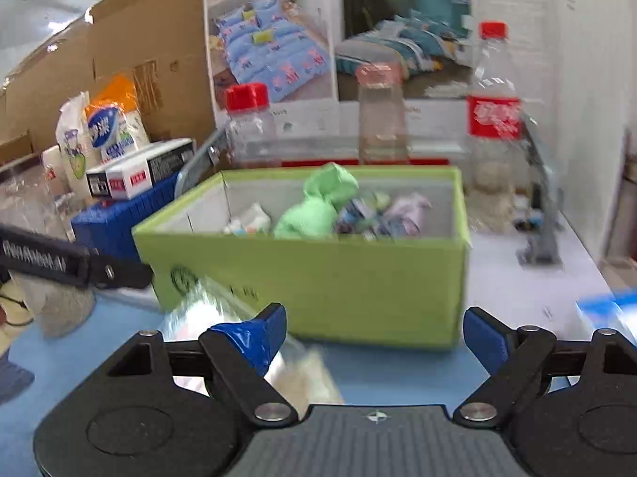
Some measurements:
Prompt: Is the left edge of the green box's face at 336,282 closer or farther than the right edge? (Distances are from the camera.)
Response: farther

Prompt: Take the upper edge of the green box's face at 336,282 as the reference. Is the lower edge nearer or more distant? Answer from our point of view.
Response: more distant

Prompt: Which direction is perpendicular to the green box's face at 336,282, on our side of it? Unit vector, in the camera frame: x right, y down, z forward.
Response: (-0.33, 0.50, -0.80)

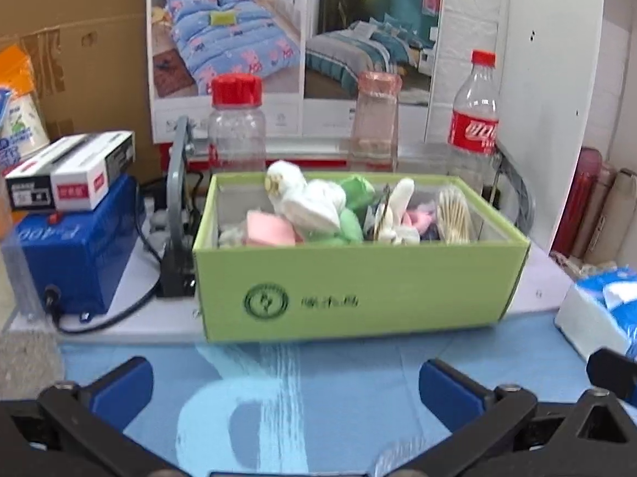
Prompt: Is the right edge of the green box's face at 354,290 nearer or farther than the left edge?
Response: farther

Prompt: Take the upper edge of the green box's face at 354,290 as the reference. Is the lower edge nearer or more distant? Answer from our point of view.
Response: more distant

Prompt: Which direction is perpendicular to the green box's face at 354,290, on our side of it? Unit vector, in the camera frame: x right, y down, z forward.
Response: (0.14, 0.50, -0.85)

